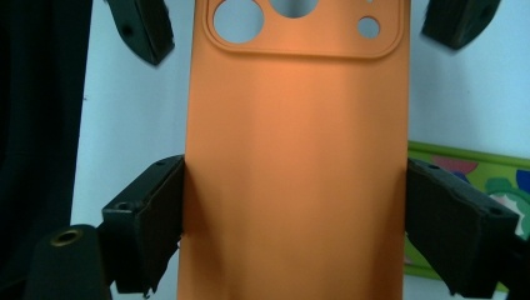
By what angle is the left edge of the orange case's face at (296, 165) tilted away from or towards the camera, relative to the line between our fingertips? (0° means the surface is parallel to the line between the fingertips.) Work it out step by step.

Normal (right, down, forward): (-0.02, -0.02, -1.00)
Line between the fingertips: (1.00, 0.01, 0.01)
Result: Away by 2°

